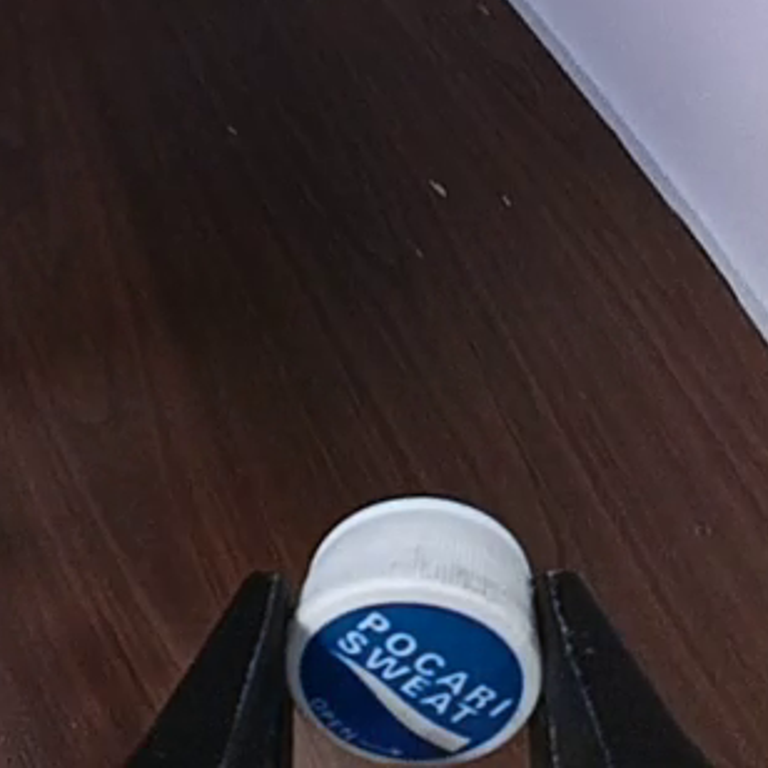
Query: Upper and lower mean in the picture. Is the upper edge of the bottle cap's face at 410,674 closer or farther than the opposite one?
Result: Closer.
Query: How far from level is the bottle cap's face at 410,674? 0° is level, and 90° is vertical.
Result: 50°.
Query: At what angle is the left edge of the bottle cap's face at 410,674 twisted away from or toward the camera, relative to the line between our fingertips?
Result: Away by 4°.
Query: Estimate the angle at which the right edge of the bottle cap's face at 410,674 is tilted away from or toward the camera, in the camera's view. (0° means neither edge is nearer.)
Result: Toward by 5°.
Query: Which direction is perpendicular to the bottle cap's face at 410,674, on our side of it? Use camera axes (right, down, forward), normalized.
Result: [-0.10, 0.33, -0.94]
